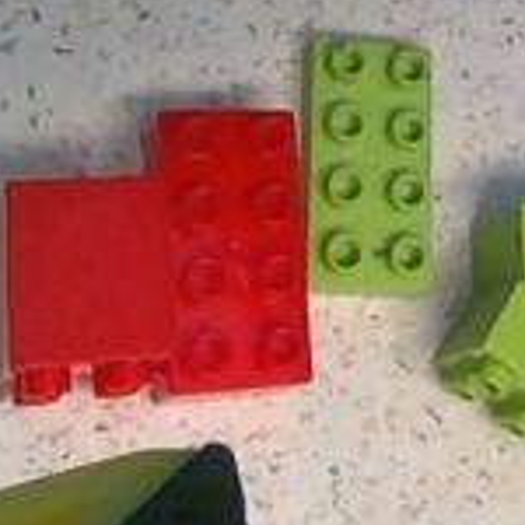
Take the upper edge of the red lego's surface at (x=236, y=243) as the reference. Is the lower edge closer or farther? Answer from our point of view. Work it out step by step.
Normal (right, down, forward): x=0.21, y=-0.17, z=-0.96
Result: Closer.
